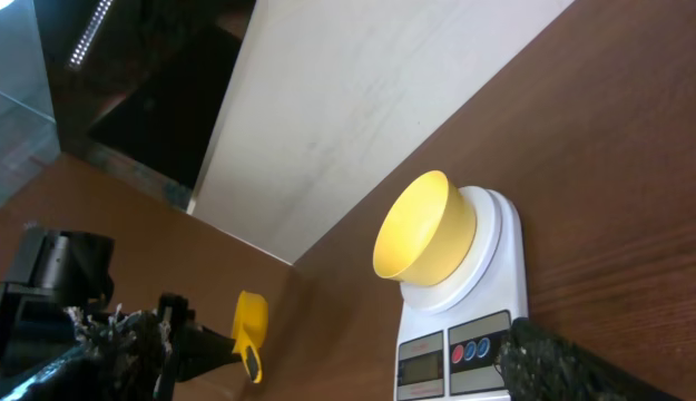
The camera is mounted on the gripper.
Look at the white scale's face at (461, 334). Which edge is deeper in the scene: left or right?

The left edge.

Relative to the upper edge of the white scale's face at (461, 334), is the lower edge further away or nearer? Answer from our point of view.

Nearer.

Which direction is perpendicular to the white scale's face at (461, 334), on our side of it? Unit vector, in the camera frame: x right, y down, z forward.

(-0.86, -0.42, -0.30)

